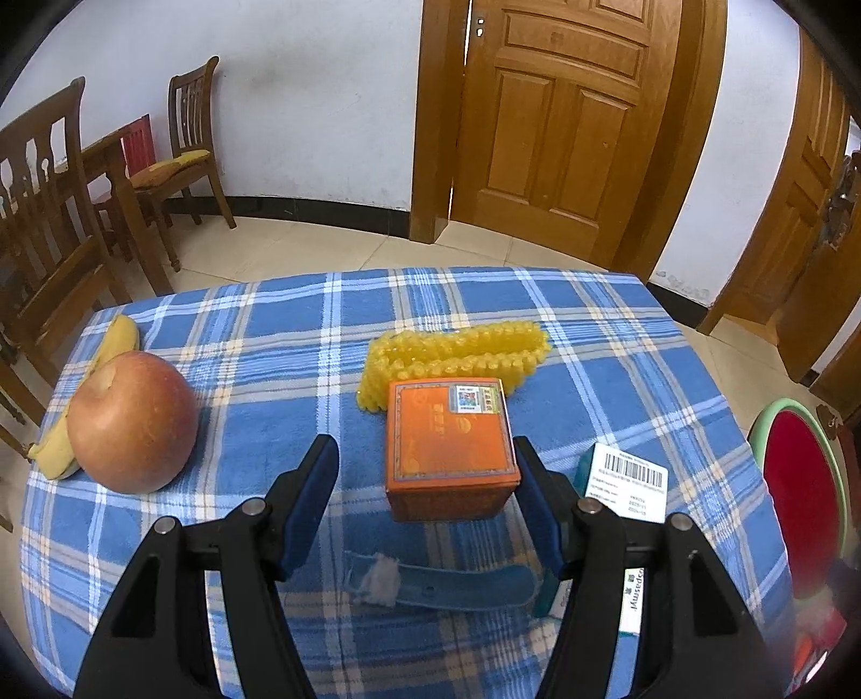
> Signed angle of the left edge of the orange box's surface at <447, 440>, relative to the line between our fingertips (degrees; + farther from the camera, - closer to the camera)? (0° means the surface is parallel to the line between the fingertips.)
-1
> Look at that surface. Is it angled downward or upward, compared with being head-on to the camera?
upward
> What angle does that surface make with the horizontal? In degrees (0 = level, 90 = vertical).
4 degrees
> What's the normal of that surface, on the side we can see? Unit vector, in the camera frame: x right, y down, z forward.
x=0.03, y=-0.63, z=-0.78
